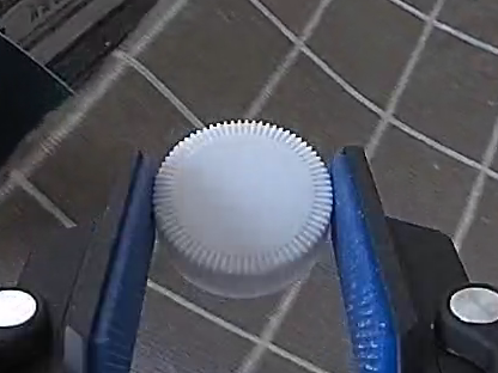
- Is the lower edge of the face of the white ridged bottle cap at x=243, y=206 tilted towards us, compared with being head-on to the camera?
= yes
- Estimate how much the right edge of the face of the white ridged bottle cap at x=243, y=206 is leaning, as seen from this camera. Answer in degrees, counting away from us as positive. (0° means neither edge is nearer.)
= -4
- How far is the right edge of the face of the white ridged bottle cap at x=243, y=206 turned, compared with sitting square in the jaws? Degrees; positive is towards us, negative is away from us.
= 4
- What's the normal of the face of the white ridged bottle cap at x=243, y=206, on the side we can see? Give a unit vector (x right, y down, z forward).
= x=-0.05, y=-0.56, z=-0.83
